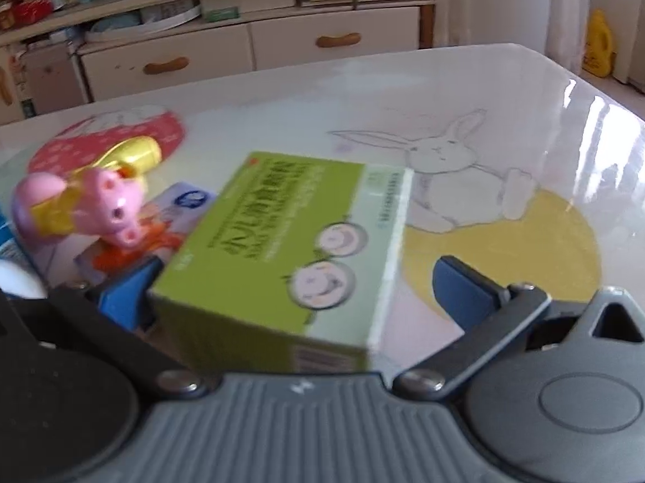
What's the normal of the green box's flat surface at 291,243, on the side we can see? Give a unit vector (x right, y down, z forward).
[-0.07, -0.68, -0.73]
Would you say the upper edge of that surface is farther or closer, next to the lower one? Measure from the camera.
farther
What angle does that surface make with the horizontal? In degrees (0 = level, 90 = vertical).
2°
